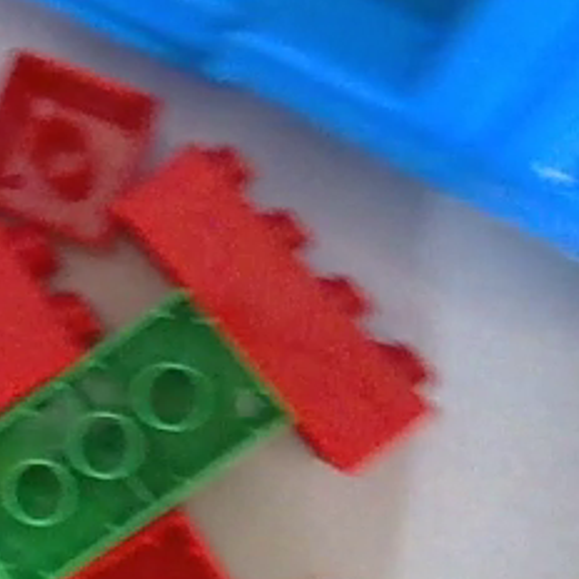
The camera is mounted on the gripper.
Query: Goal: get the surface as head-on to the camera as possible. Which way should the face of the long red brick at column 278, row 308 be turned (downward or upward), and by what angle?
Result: turn it down by 2°
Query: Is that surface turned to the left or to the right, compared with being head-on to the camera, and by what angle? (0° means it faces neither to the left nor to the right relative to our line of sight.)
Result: right by 7°
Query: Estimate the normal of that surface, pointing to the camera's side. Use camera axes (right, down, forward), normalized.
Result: x=0.13, y=-0.05, z=-0.99
